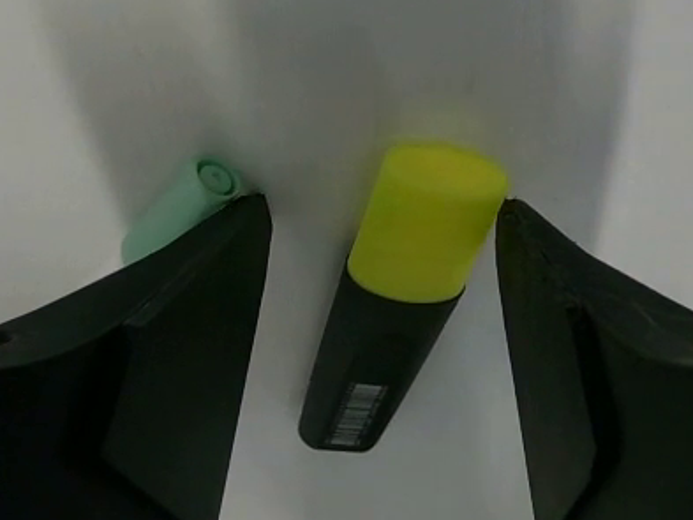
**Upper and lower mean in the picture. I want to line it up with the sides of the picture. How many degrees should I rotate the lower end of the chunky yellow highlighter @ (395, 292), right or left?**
Turn it right by 22 degrees.

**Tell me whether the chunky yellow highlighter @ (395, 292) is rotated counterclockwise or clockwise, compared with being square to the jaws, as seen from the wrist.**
Clockwise.

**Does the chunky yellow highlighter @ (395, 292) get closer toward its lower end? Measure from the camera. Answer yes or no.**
No.

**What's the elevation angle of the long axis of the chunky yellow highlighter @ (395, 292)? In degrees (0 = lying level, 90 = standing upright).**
2 degrees.

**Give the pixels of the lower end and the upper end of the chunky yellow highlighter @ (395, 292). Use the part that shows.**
(330, 454) and (454, 144)

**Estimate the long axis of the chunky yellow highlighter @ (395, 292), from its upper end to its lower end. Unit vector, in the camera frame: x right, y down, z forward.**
(-0.22, 0.68, 0.70)

